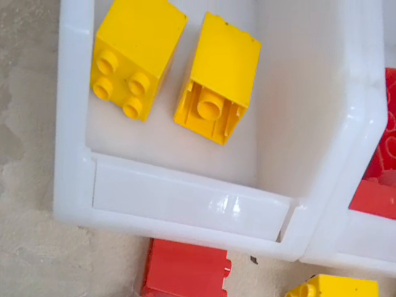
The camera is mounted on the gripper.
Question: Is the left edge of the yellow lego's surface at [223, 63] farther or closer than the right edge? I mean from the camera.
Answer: closer

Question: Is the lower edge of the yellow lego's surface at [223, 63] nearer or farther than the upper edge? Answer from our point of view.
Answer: nearer

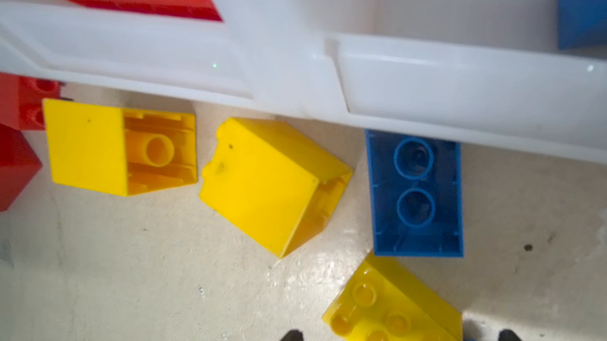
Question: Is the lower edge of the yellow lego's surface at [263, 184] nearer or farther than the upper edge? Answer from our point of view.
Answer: farther

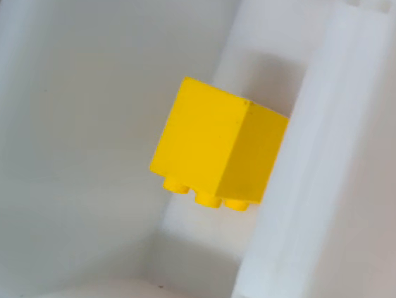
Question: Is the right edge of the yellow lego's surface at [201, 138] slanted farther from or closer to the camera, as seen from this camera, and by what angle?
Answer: 40 deg closer to the camera

